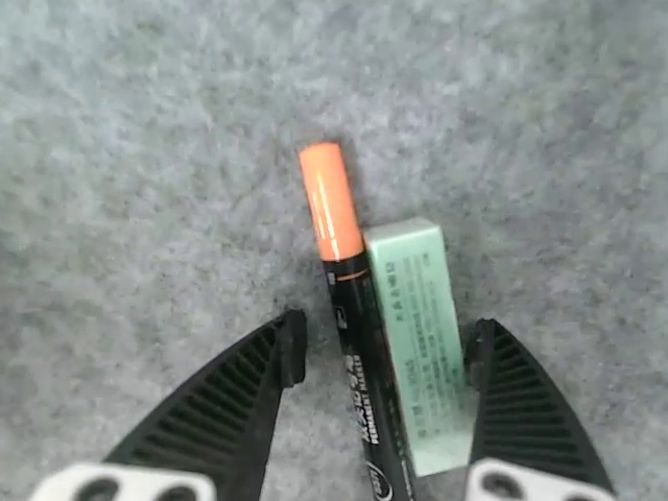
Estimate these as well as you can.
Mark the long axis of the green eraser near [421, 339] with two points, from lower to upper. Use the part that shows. [446, 473] and [400, 221]
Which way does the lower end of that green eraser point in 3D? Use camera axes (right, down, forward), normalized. [0.21, 0.96, 0.20]
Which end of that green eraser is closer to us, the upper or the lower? the upper end
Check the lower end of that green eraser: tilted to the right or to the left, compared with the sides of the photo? to the right
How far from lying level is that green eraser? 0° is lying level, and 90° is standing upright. 0°
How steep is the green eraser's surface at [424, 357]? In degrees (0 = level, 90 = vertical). 3°
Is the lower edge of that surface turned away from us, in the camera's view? yes
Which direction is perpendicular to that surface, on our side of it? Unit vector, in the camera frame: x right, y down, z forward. [0.06, 0.18, -0.98]
